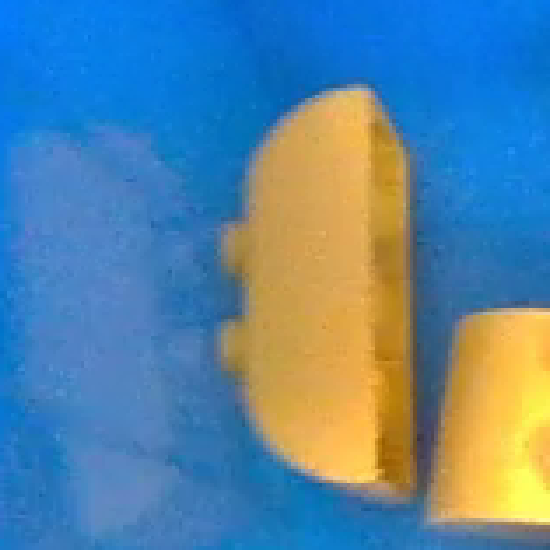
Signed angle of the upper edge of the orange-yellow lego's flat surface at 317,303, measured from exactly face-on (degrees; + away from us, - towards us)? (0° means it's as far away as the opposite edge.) 15
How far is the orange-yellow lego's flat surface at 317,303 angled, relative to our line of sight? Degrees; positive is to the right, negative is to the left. -14
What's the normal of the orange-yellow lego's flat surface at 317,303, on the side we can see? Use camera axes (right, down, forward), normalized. [-0.25, -0.26, -0.93]
